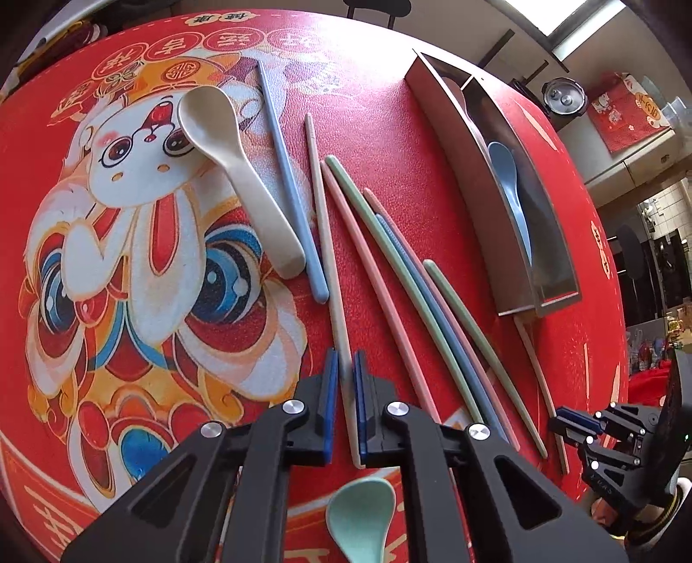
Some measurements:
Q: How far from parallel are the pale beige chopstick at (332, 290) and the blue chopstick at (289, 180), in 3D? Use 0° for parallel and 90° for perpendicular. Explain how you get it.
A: Ends: upper (308, 112); lower (360, 468)
Axis, lower to upper (right, down, forward): [-0.15, -0.96, 0.25]
Other ends: upper (258, 60); lower (324, 303)
Other axis, lower to upper: [-0.30, -0.94, 0.19]
Result: 9 deg
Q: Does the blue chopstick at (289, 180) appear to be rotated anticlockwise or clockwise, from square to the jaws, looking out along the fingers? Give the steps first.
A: Ends: upper (258, 60); lower (324, 303)
Axis, lower to upper (right, down, forward): [-0.30, -0.94, 0.19]
Fingers: [-0.02, -0.24, 0.97]
Result: Anticlockwise
